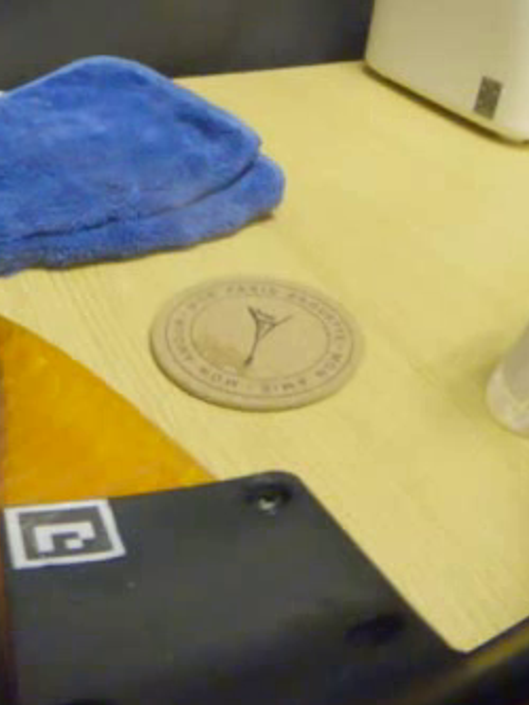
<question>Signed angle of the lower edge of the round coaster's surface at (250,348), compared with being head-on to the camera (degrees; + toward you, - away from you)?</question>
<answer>46</answer>
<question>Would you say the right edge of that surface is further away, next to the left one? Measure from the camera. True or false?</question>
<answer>true</answer>
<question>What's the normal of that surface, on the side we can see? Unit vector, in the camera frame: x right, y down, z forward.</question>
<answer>[0.20, -0.70, -0.69]</answer>
